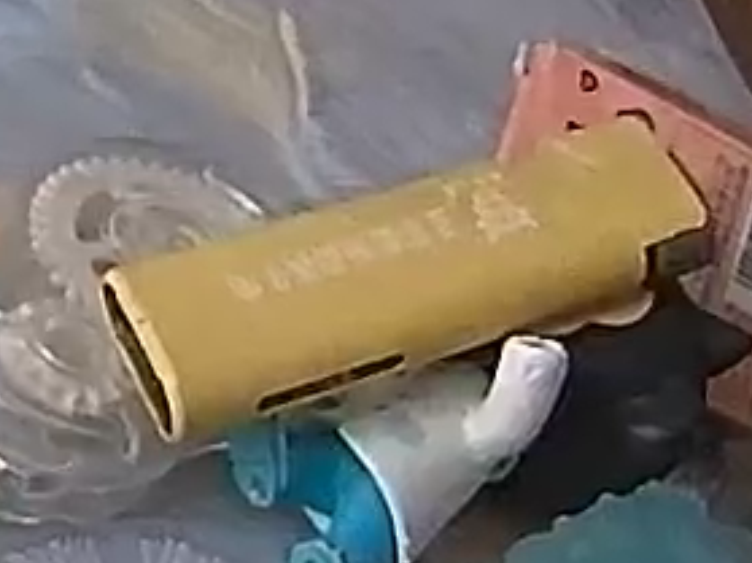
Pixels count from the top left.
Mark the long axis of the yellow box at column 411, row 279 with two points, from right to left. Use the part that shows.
column 701, row 186 and column 116, row 370
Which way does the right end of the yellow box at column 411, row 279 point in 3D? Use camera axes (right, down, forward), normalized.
[0.88, -0.26, 0.41]
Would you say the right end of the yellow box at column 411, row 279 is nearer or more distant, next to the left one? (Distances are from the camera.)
more distant
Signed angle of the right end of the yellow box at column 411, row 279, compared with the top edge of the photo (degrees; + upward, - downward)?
17
